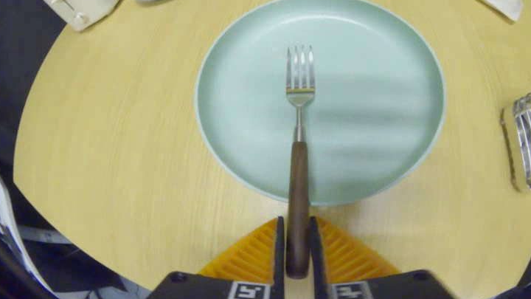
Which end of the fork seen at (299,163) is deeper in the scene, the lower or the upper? The upper end.
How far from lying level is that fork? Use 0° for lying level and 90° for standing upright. 14°.
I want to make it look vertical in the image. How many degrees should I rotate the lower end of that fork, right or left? Turn it right by 1°.
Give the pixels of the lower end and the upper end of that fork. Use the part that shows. (297,278) and (301,46)
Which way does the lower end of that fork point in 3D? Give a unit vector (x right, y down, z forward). [-0.08, 0.90, -0.42]
